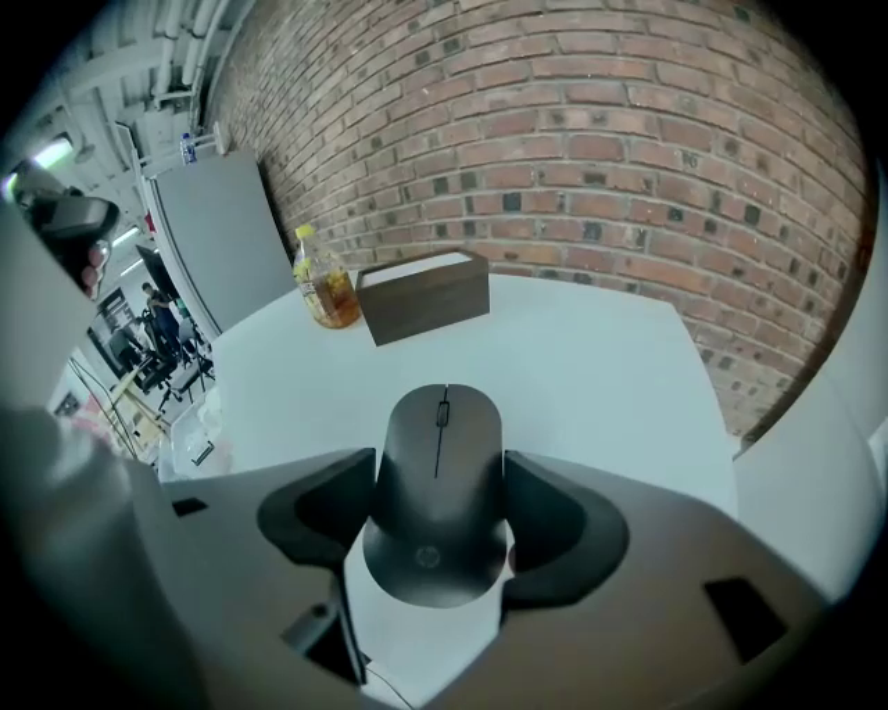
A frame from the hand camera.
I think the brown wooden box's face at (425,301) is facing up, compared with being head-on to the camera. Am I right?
nope

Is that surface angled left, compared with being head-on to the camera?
nope

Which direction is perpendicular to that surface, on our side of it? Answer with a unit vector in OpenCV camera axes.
(0.30, 0.57, -0.77)

